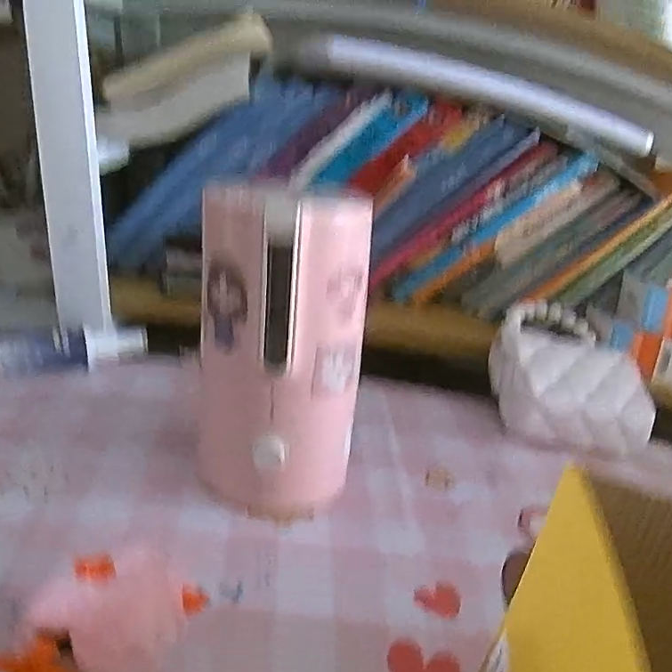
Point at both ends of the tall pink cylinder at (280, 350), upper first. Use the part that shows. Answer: (286, 185) and (267, 516)
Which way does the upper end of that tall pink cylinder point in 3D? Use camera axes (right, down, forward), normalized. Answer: (0.11, -0.94, -0.33)
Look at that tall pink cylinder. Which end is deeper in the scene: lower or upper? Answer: lower
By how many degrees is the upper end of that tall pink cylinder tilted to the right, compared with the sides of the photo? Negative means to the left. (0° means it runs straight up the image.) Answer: 3
